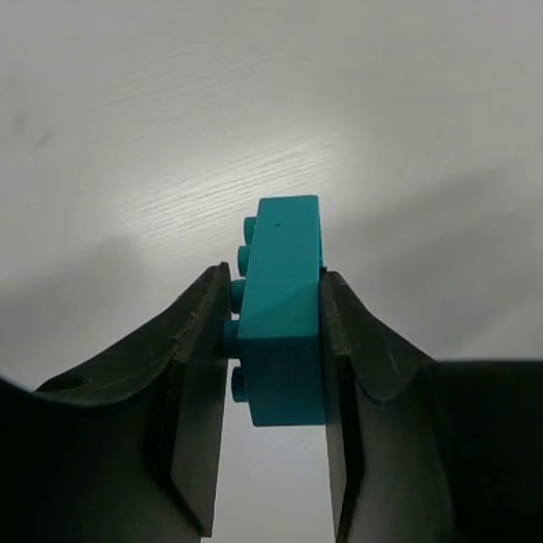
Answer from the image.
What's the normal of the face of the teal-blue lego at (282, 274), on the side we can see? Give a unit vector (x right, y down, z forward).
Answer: (-0.09, -0.80, -0.60)
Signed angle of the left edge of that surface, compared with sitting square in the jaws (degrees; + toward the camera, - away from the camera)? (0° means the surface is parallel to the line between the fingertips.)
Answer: -3
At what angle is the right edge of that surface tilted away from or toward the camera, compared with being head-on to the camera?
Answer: toward the camera by 7 degrees
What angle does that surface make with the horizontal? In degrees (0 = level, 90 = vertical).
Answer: 61 degrees
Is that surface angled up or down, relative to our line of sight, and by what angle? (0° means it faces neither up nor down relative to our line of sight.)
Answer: up by 53 degrees
